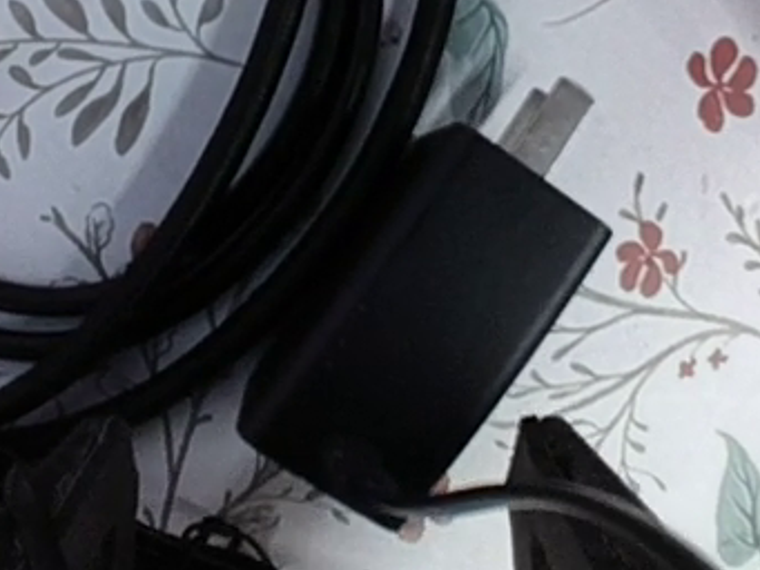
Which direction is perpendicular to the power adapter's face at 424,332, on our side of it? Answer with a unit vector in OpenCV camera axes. x=0.08, y=0.13, z=-0.99
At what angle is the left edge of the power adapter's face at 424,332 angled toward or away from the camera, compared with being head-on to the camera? 8° toward the camera
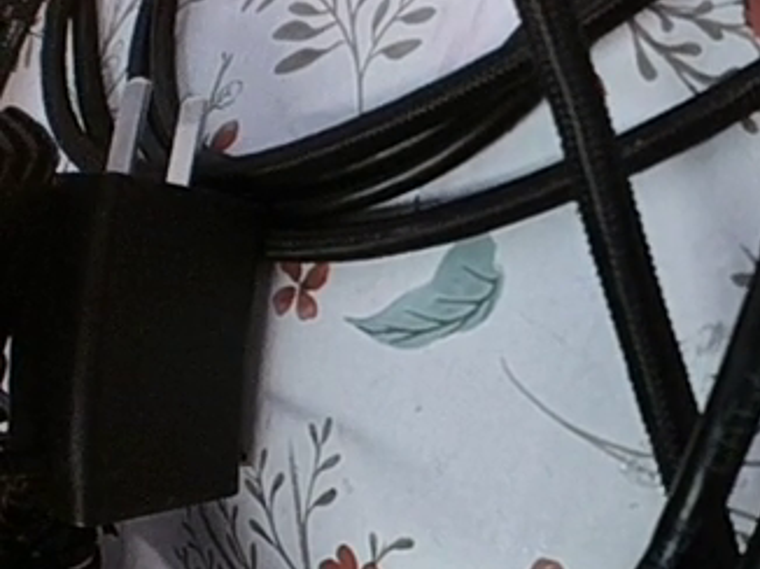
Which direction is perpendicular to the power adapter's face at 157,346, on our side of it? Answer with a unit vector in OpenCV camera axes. x=0.73, y=0.08, z=-0.68
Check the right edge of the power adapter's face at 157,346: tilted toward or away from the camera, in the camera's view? Away from the camera
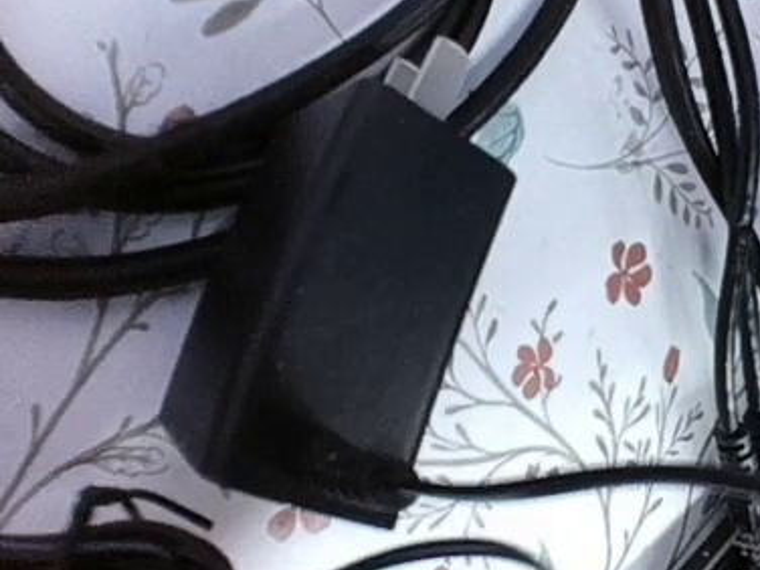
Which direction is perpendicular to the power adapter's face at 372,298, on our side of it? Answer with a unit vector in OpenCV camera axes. x=0.48, y=0.10, z=-0.87
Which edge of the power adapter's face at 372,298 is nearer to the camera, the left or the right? The left edge
